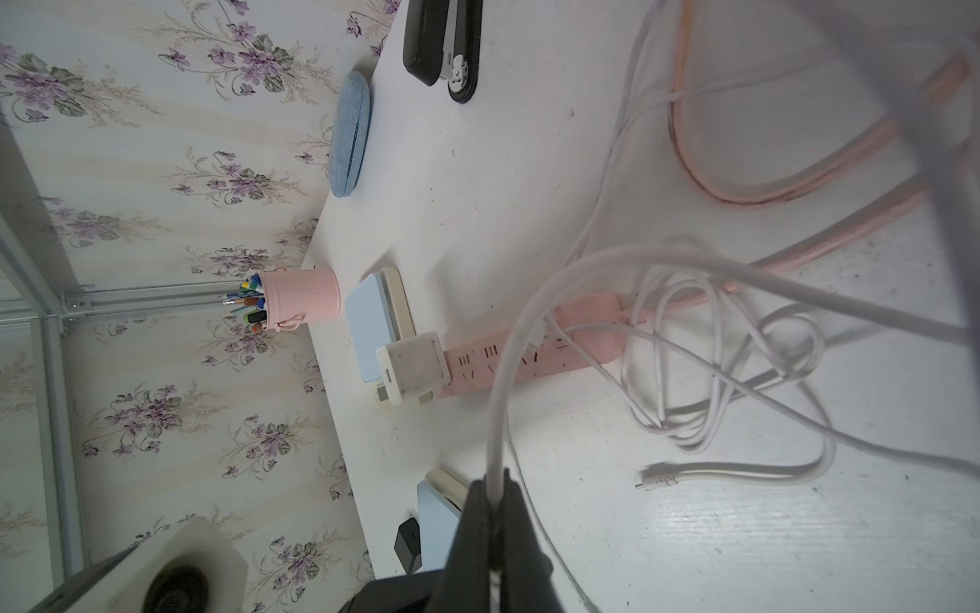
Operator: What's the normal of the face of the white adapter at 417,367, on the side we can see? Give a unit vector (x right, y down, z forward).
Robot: (0.57, -0.27, -0.77)
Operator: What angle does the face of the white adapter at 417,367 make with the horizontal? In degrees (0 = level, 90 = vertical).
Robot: 86°
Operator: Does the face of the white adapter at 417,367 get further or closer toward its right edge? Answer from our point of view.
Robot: further
